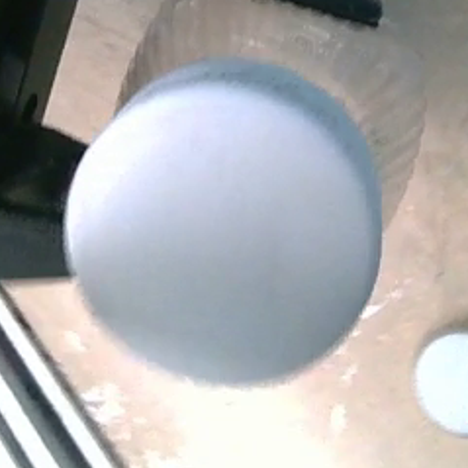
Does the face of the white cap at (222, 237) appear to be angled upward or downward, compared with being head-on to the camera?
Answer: Downward.
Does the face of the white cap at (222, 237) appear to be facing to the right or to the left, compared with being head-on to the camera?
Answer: To the left.
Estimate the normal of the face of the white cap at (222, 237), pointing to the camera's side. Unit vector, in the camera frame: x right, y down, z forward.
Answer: (-0.18, 0.28, -0.94)
